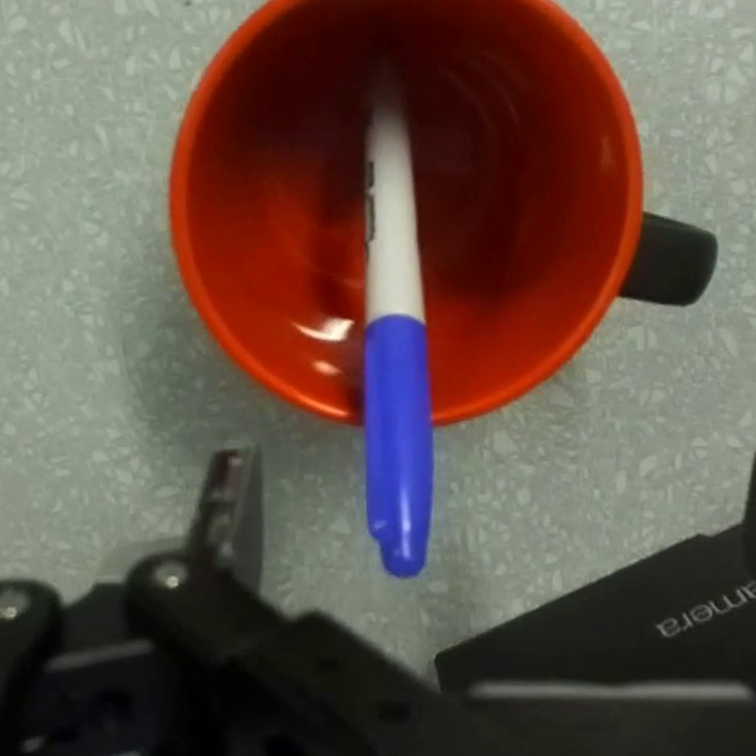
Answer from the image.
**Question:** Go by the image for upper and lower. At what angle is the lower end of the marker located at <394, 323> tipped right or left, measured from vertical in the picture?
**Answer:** Right by 1°.

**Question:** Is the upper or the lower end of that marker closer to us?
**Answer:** The lower end.

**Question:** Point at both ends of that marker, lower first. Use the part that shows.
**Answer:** <400, 577> and <388, 64>

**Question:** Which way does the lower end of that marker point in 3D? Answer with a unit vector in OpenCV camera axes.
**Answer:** (0.01, 0.83, -0.55)

